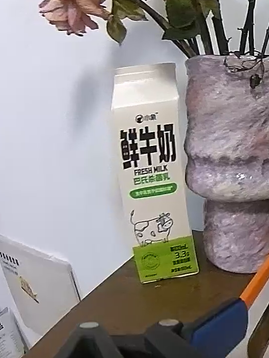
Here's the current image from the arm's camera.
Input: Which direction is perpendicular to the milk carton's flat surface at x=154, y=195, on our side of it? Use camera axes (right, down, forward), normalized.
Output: [-0.05, 0.26, -0.96]
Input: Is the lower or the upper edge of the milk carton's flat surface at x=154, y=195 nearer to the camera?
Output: Upper.
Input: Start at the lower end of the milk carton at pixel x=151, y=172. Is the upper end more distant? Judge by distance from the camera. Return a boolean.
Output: False
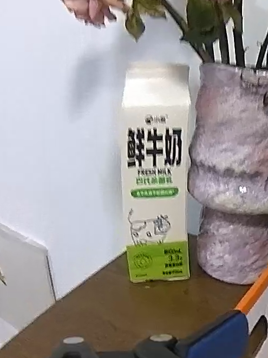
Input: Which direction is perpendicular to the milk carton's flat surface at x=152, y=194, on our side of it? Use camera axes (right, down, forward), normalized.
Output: [-0.02, 0.31, -0.95]
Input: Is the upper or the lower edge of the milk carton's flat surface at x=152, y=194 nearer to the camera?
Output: Upper.
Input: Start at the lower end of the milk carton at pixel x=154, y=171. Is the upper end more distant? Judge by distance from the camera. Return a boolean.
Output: False
